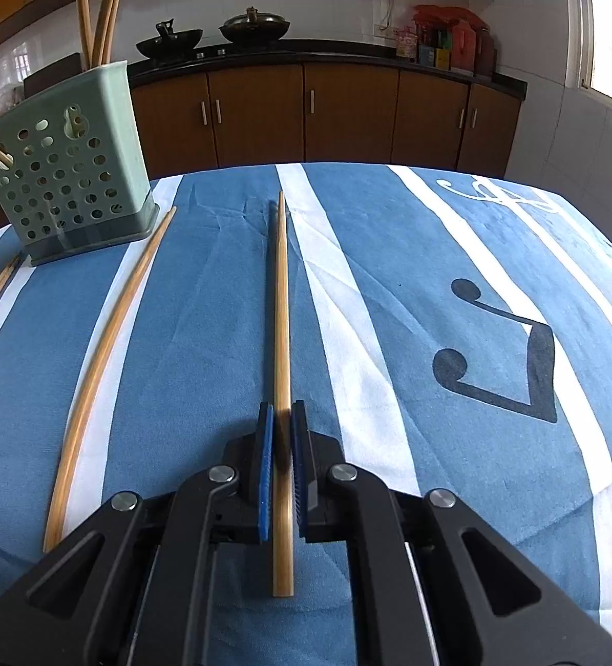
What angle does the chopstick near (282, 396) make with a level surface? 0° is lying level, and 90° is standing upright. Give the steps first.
Ends: upper (281, 191); lower (283, 597)
Axis, lower to upper (right, down, forward): x=-0.05, y=-0.77, z=0.64
Up: x=0.03, y=-0.64, z=-0.76
Result: 0 degrees
